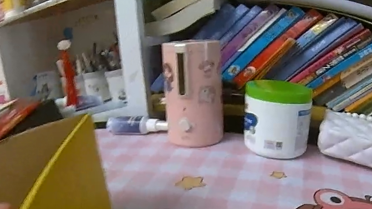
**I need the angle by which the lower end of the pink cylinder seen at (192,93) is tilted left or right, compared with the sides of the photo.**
3° right.

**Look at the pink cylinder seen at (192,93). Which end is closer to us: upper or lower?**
Upper.

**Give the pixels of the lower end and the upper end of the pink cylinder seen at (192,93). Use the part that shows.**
(195,146) and (189,40)

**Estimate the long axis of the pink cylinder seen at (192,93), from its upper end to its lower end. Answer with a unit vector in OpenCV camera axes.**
[0.07, 0.97, 0.25]

